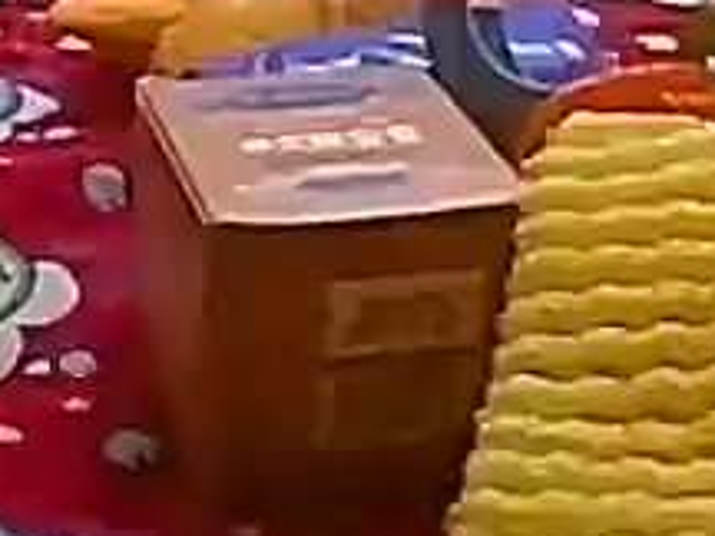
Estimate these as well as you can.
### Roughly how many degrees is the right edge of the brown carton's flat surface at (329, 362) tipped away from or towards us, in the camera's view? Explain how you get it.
Normal (right, down, forward): x=0.26, y=0.42, z=-0.87
Result: away by 16 deg

